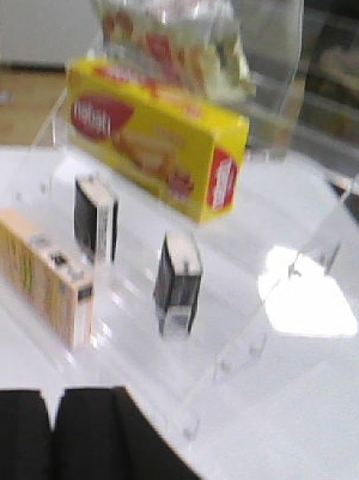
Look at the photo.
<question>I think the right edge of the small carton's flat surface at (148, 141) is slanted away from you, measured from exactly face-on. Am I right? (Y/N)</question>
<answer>N</answer>
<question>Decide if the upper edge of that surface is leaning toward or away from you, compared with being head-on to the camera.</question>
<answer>Toward</answer>
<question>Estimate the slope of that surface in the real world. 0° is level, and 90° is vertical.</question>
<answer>87°</answer>
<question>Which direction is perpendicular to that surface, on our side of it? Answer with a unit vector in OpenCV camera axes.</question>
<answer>(-0.72, 0.34, -0.61)</answer>
